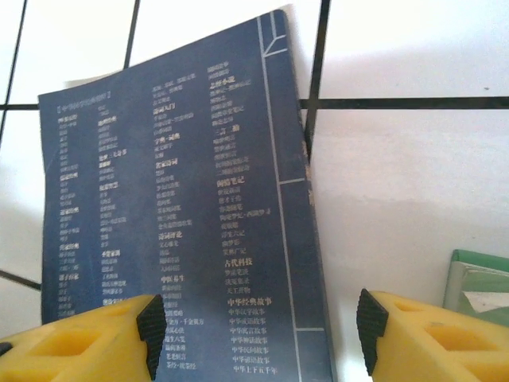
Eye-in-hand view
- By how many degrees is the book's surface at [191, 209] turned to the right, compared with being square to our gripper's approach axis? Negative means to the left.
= -26
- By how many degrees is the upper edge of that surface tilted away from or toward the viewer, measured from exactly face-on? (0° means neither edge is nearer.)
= 5 degrees away from the viewer
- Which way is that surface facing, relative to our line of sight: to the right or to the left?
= To the left
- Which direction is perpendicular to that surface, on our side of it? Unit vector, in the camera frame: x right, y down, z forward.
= [-0.38, -0.13, -0.91]
